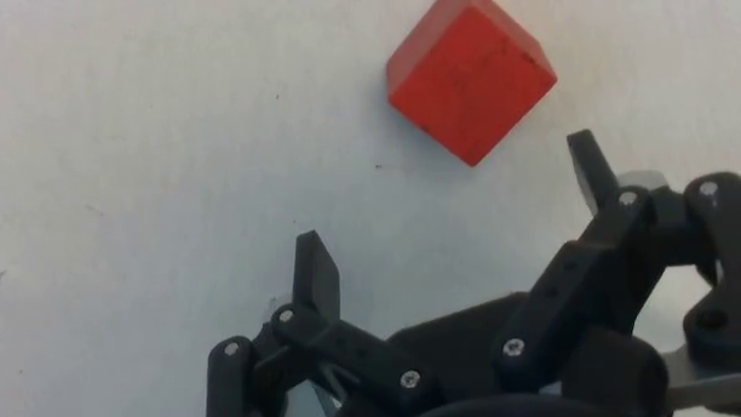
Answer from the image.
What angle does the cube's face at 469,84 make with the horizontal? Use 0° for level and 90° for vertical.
2°

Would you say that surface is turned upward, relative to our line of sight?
No

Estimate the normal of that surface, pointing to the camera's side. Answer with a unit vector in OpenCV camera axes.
x=0.00, y=0.50, z=-0.87

